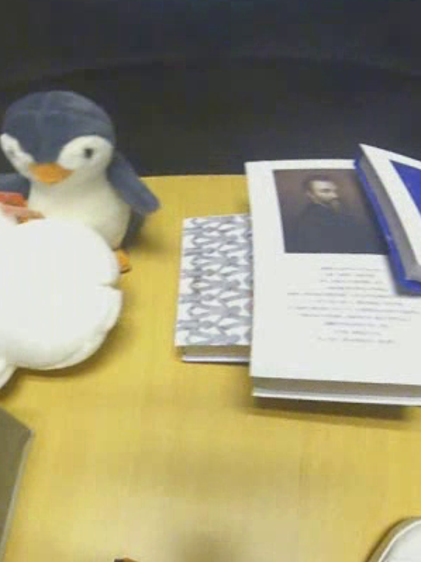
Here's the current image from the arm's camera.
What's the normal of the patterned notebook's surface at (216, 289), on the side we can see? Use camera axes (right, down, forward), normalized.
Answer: (-0.19, -0.65, -0.74)
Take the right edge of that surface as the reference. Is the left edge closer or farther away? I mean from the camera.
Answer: Farther away.
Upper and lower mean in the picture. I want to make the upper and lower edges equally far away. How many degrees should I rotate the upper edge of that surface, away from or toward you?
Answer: Turn it toward me by 40°.
